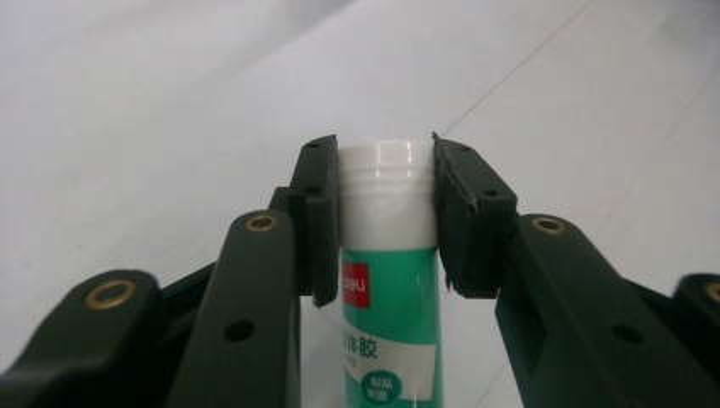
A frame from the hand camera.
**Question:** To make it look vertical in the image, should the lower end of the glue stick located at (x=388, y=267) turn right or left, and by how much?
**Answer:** turn it left by 2°

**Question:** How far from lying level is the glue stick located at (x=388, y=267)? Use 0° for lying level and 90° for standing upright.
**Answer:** 17°

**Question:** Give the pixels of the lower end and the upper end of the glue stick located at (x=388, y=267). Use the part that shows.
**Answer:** (x=393, y=407) and (x=384, y=141)

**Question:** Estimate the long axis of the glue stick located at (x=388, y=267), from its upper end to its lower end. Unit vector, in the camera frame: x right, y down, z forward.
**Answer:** (0.03, 1.00, -0.05)

